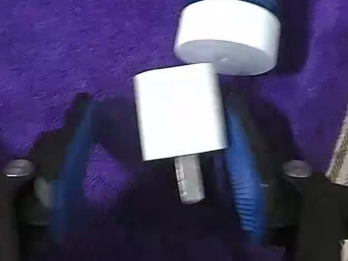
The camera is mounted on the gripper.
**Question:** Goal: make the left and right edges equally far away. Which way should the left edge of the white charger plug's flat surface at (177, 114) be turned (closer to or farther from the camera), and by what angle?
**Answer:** turn it 5° closer to the camera

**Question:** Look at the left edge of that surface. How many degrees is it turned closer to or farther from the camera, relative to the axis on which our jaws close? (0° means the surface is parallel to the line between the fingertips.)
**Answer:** 8° farther from the camera

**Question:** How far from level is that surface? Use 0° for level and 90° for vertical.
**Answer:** 7°

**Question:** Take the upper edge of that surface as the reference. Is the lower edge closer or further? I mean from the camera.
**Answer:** closer

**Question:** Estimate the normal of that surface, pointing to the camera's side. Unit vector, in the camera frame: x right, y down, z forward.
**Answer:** x=-0.09, y=-0.11, z=-0.99

